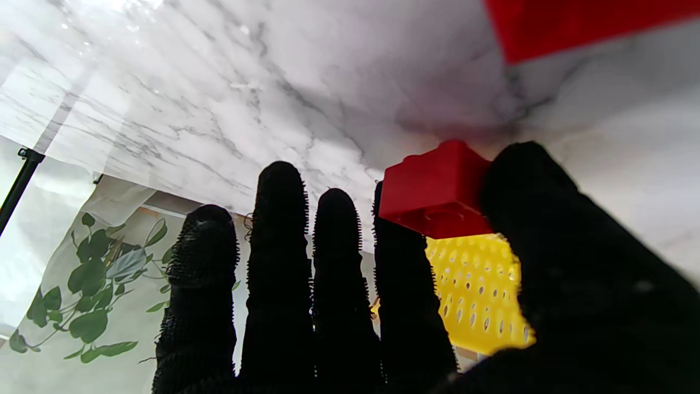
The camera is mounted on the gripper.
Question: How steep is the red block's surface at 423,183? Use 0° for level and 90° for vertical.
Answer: 81°

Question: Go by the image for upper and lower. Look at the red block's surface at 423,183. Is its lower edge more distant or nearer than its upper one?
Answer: nearer

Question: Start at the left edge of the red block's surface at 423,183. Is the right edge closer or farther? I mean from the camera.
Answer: closer

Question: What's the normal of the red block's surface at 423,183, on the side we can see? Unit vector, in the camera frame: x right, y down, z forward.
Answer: x=-0.79, y=-0.24, z=-0.56

